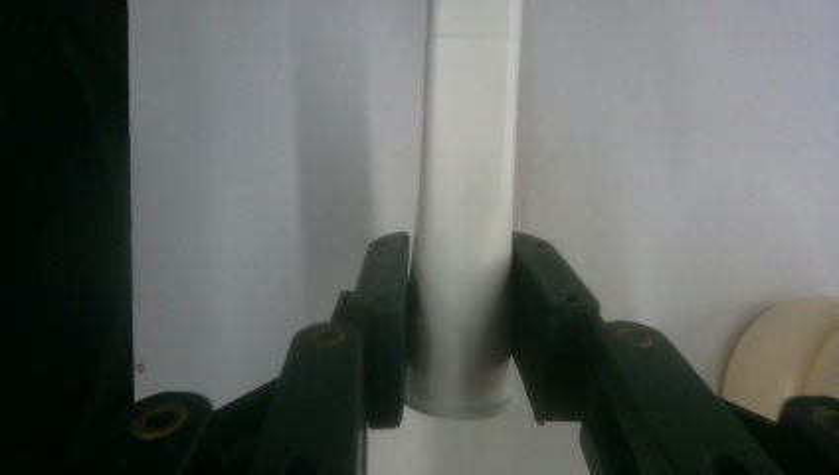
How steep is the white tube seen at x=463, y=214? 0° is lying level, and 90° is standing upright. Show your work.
Ends: upper x=476, y=0; lower x=450, y=416
Axis, lower to upper (right, down, forward): (0.06, -1.00, 0.00)
Up: (0.26, -0.07, -0.96)
Result: 5 degrees.

